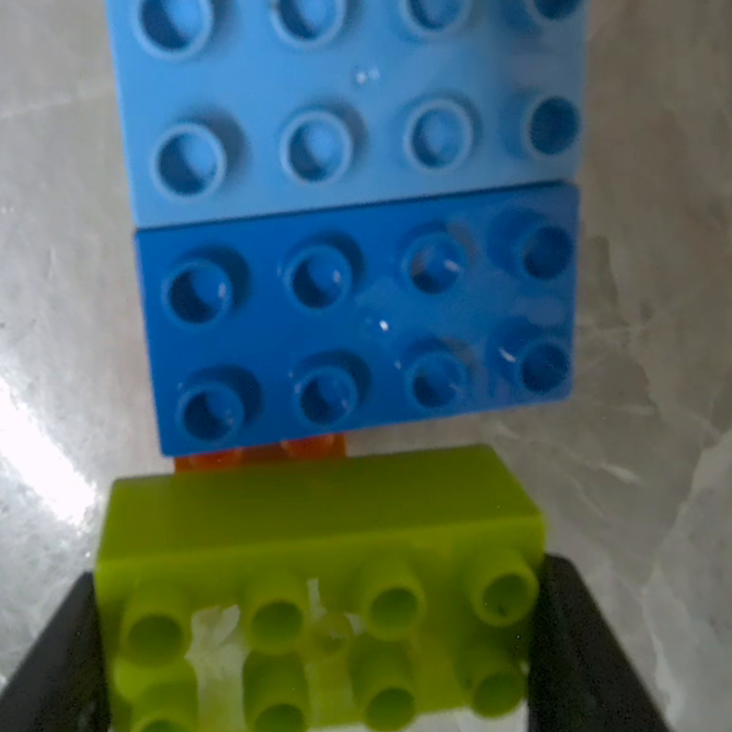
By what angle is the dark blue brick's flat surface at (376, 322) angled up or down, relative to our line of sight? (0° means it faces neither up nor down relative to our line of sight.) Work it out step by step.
Normal (right, down, forward): [0.26, 0.37, -0.89]
Result: down by 19°
